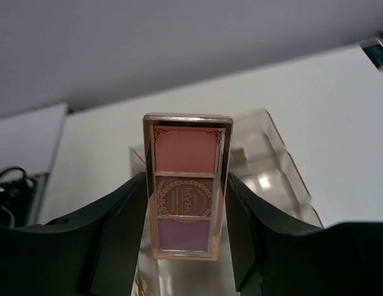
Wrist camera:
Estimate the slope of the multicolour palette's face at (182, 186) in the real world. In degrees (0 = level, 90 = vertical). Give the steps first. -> Normal (right, down, forward): x=-0.01, y=0.41, z=-0.91
Up: x=-0.24, y=-0.52, z=-0.82
Result: 58°
